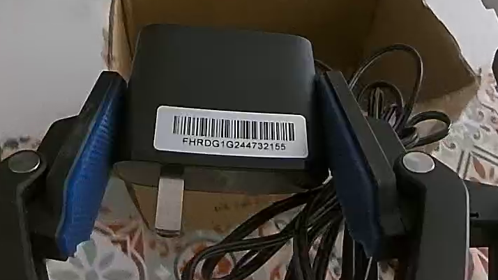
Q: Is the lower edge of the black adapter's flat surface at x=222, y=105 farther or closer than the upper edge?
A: closer
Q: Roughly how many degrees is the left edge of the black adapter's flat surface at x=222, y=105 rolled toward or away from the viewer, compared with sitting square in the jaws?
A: toward by 3°
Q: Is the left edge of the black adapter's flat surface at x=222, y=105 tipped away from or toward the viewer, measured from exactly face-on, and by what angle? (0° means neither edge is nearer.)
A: toward by 5°
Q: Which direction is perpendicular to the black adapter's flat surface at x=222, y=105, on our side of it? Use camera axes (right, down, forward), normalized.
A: [0.13, -0.34, -0.93]
